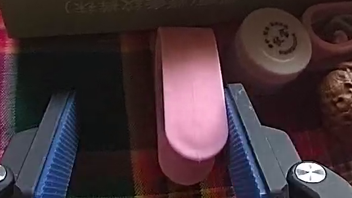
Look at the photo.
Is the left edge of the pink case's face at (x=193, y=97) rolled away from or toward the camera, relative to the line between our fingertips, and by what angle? 4° toward the camera
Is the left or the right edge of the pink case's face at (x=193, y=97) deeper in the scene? The right edge
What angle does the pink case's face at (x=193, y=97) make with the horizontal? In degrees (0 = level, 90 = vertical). 6°
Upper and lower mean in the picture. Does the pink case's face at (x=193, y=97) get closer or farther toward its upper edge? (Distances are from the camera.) Farther
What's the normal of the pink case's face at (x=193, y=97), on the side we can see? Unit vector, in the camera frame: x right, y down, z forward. [0.14, -0.48, -0.87]
